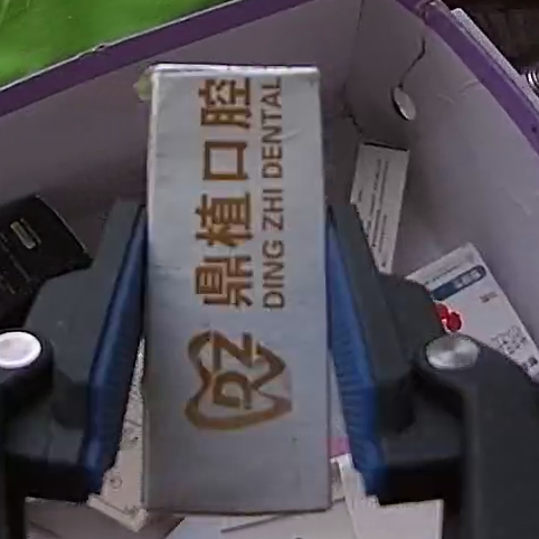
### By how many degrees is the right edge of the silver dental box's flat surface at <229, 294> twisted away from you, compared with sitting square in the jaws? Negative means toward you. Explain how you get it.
Normal (right, down, forward): [0.07, -0.13, -0.99]
Line between the fingertips: [1.00, -0.01, 0.05]
Result: 1

